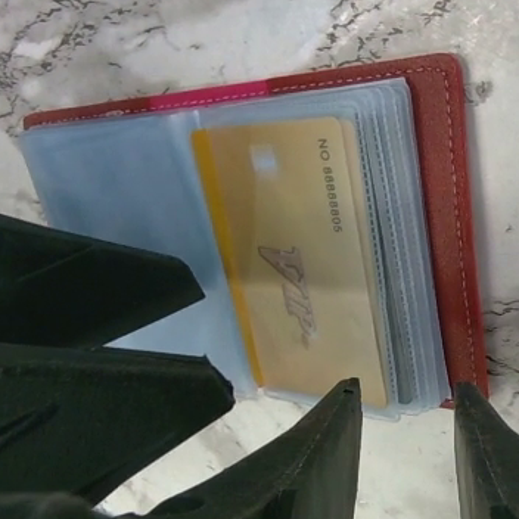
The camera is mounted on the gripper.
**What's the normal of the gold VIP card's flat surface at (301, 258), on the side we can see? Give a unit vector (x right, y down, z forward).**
[-0.67, 0.33, -0.67]

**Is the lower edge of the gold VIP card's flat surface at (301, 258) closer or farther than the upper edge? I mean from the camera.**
Farther

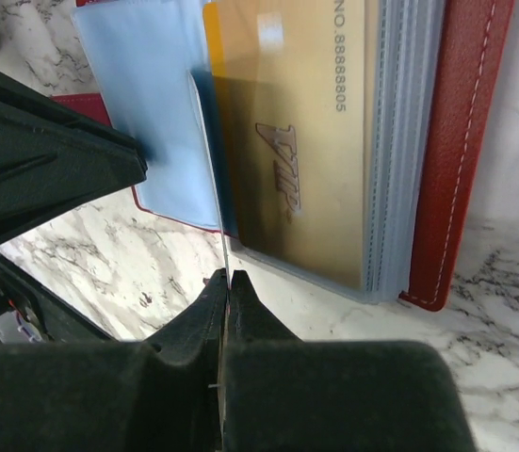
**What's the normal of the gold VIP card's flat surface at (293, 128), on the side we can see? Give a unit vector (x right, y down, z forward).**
[-0.67, 0.41, -0.62]

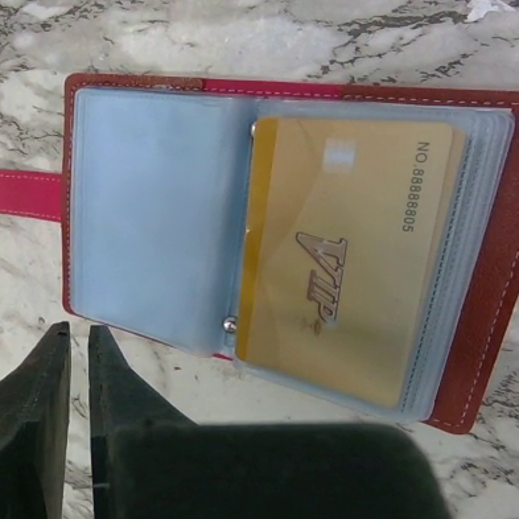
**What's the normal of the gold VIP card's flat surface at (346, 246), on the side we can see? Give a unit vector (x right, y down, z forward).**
[-0.33, 0.23, -0.92]

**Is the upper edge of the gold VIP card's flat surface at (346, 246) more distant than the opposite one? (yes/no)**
No

